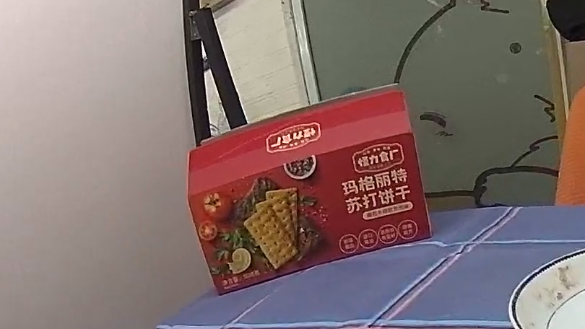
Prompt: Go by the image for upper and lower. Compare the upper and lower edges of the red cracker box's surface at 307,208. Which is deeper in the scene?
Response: The lower edge

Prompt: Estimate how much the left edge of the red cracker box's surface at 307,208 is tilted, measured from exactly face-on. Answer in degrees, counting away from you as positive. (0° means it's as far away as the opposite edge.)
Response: 7

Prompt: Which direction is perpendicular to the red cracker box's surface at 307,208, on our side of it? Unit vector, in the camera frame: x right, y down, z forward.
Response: [-0.15, 0.07, -0.99]

